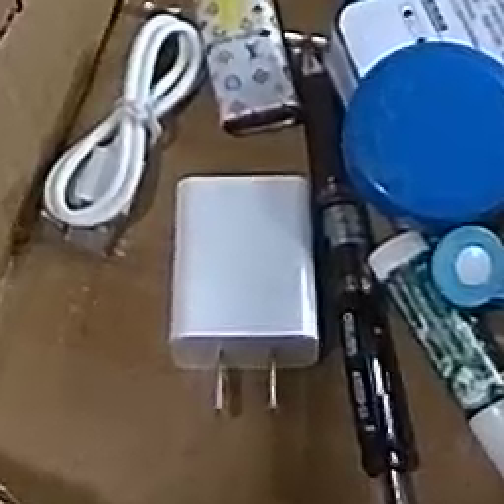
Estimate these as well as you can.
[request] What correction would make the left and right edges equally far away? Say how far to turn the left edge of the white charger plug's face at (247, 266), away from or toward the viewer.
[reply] Turn it 2° toward the viewer.
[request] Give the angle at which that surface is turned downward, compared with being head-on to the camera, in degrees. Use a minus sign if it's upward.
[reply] -25
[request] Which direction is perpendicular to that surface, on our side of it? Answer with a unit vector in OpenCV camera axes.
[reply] (-0.03, -0.43, -0.90)
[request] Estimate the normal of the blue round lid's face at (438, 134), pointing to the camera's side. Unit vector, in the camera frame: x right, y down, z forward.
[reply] (0.11, -0.29, -0.95)
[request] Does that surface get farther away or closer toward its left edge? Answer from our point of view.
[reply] Closer.
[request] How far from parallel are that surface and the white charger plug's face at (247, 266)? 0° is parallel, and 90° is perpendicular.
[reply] 12°.
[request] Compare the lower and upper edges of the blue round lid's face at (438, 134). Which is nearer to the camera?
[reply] Lower.
